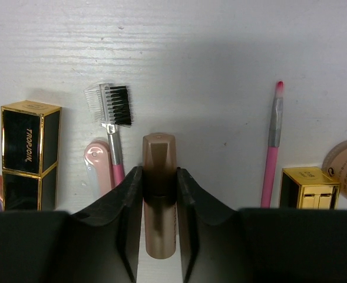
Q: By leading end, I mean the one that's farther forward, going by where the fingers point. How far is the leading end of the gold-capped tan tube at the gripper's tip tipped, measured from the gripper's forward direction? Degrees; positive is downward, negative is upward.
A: -55
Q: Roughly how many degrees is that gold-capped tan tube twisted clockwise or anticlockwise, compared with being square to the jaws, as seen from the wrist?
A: anticlockwise by 1 degree
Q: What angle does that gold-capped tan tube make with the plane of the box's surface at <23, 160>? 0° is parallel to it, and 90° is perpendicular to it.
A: 3 degrees
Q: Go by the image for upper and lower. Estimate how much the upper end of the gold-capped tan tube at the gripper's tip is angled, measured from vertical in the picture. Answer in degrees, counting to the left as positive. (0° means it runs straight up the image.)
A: 1
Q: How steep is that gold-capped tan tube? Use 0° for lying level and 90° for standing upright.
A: 3 degrees
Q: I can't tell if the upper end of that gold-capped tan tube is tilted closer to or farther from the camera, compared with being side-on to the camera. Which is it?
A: closer to the camera
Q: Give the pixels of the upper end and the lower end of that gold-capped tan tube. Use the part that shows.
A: <157, 133> and <160, 259>
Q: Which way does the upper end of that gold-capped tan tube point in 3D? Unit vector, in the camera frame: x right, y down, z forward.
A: [-0.01, -0.97, -0.24]
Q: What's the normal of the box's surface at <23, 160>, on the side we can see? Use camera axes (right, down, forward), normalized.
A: [0.05, 0.30, -0.95]
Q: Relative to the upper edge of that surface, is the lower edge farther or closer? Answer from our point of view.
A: farther
